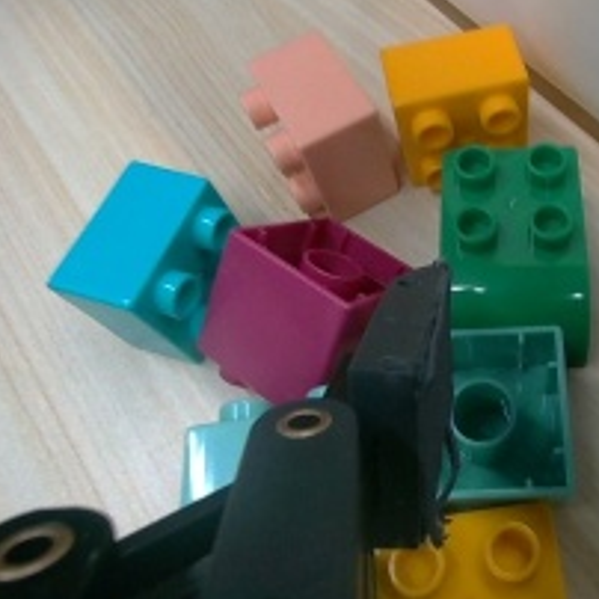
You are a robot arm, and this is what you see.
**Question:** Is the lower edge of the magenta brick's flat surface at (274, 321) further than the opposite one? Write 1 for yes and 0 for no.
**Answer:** 1

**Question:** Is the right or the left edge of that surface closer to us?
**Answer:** The right edge

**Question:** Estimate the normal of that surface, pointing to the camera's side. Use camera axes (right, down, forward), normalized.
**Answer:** [-0.65, 0.18, -0.74]

